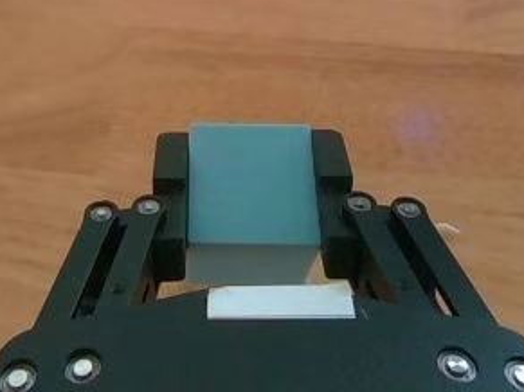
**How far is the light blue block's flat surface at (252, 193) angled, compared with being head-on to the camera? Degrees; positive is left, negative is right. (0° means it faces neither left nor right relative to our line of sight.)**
0

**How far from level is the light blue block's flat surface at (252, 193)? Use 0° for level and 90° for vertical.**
5°

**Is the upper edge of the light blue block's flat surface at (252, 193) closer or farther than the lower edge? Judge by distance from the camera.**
Farther

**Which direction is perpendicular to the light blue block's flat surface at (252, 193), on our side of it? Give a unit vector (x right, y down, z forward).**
x=0.01, y=-0.52, z=-0.86

